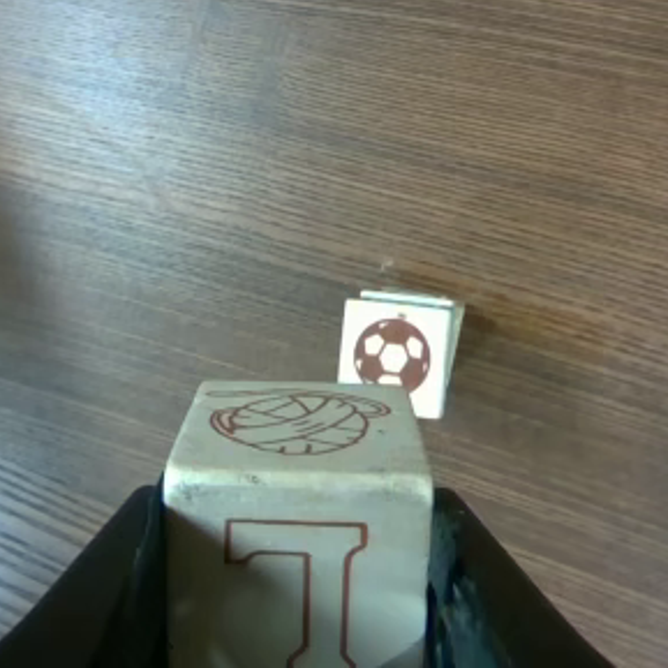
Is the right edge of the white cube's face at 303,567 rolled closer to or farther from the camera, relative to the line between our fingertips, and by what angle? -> 0 degrees
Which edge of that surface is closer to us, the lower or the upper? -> The upper edge
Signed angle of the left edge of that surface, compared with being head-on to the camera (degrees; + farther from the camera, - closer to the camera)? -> 0
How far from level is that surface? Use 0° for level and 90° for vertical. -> 15 degrees
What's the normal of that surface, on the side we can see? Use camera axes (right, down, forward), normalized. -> (0.04, 0.22, -0.97)
